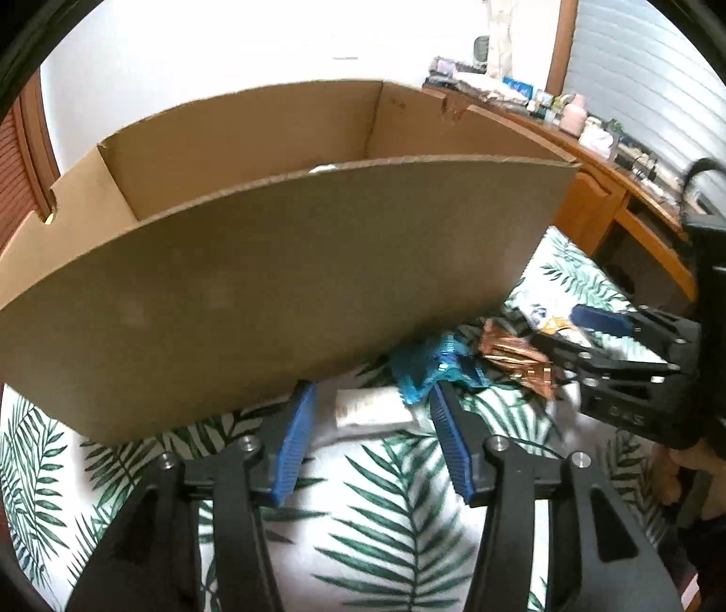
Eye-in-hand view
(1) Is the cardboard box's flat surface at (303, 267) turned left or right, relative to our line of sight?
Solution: Right.
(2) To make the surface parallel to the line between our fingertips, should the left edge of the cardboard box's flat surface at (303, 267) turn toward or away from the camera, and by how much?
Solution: Turn it away from the camera by 26°.
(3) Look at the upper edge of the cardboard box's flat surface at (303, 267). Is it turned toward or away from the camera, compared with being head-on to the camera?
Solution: Toward.
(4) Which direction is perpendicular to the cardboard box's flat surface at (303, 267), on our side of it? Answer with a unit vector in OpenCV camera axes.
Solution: [0.43, 0.74, -0.52]
